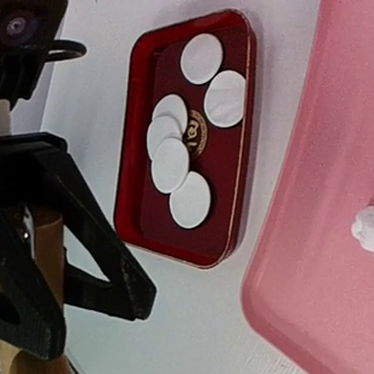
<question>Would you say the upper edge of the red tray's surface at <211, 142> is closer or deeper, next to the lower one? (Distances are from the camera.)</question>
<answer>Deeper</answer>
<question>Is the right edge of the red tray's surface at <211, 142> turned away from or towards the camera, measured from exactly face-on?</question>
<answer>Towards the camera</answer>
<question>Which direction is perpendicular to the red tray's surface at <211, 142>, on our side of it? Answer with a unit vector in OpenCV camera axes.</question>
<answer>(-0.67, -0.12, -0.73)</answer>
